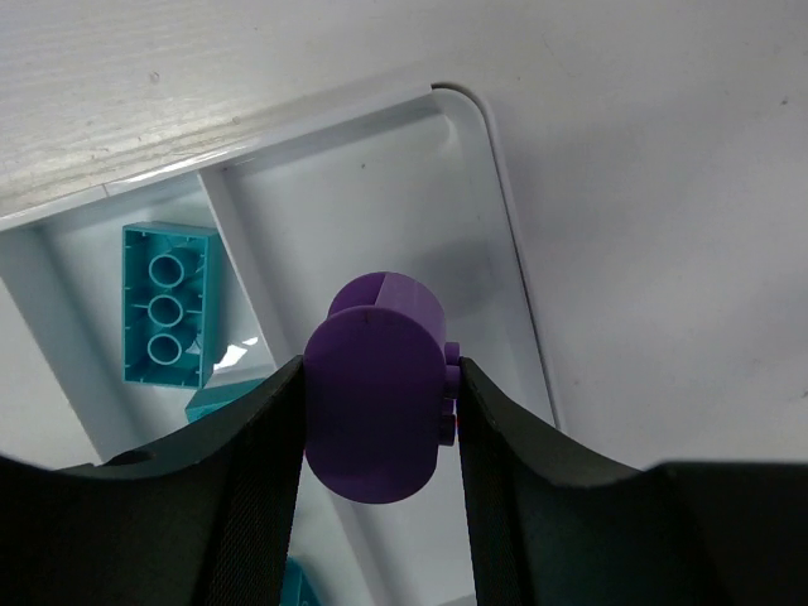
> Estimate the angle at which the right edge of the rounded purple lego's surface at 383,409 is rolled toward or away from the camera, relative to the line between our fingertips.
3° toward the camera.
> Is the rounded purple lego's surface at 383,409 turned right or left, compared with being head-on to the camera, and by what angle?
7° left.
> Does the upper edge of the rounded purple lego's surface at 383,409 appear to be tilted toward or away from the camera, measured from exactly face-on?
Toward the camera.
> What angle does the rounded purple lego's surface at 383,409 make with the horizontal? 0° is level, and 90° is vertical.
11°.
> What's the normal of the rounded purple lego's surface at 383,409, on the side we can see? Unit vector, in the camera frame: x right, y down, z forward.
[-0.06, 0.31, -0.95]
